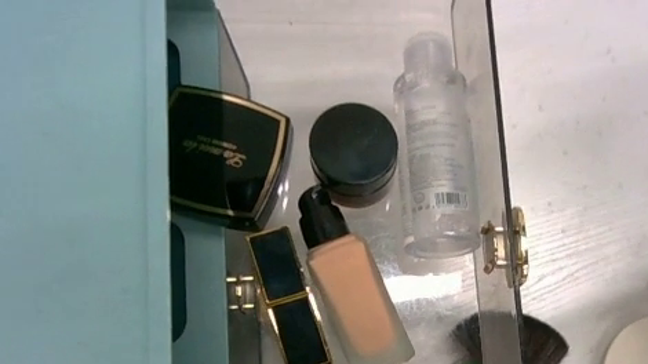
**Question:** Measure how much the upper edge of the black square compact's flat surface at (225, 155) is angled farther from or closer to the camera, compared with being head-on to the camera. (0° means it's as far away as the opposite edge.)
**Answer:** 26° farther from the camera.

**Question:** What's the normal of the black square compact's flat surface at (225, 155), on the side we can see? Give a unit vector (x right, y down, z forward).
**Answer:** [-0.04, -0.40, -0.92]

